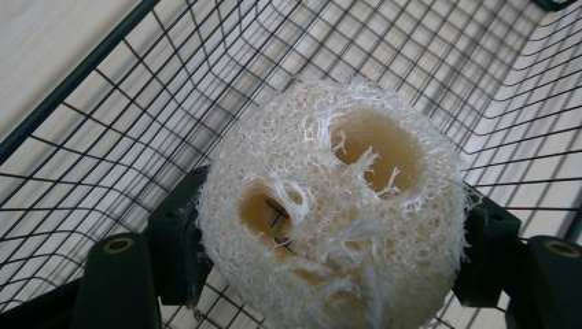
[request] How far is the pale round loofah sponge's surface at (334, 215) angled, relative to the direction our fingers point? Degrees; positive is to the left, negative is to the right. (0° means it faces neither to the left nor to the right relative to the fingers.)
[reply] 1
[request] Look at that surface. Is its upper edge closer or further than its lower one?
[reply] further
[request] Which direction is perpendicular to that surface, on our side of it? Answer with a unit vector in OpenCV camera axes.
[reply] [-0.01, -0.35, -0.94]
